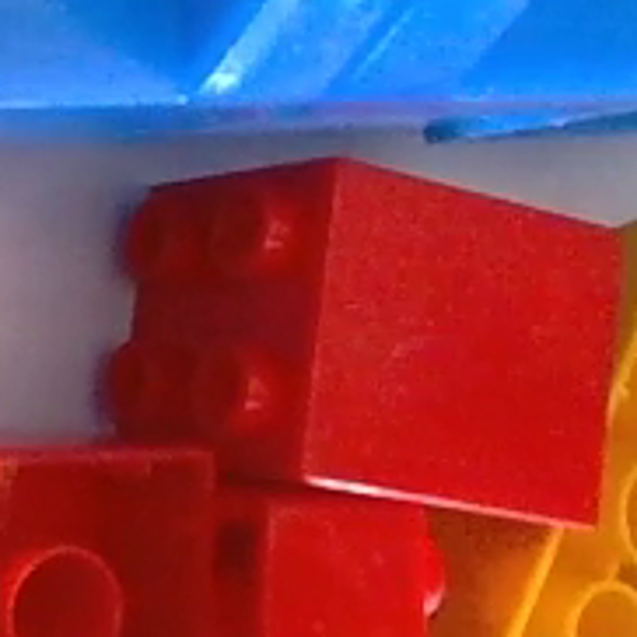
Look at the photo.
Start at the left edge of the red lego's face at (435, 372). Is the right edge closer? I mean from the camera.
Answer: no
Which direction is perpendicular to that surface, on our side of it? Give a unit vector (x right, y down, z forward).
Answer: [0.63, -0.02, -0.78]
